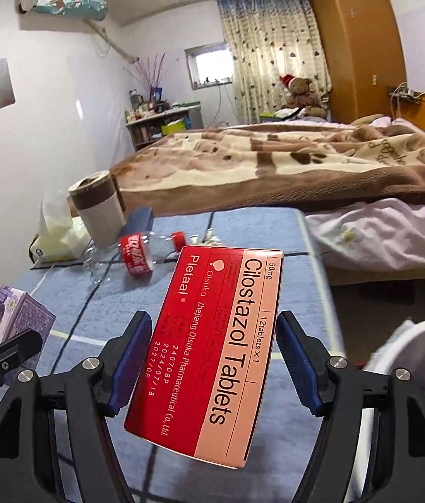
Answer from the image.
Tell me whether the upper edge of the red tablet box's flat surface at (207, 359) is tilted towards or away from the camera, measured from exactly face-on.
away
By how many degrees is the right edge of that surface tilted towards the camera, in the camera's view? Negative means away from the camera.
15
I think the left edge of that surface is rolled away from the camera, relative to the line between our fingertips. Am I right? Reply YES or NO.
YES
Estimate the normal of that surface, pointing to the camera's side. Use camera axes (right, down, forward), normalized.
x=-0.23, y=-0.58, z=-0.78
